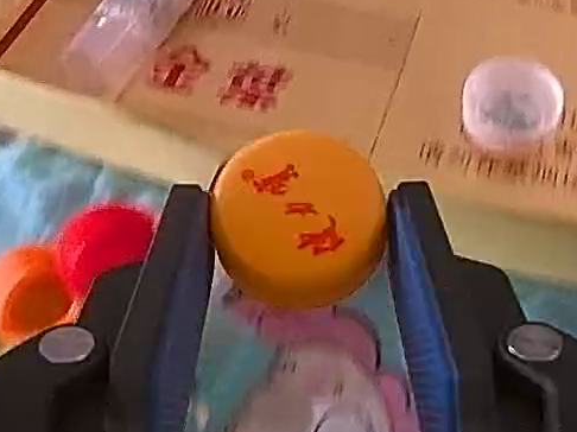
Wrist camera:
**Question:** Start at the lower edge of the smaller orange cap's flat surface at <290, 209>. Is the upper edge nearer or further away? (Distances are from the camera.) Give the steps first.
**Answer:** Normal (right, down, forward): (-0.05, -0.33, -0.94)
Result: further away

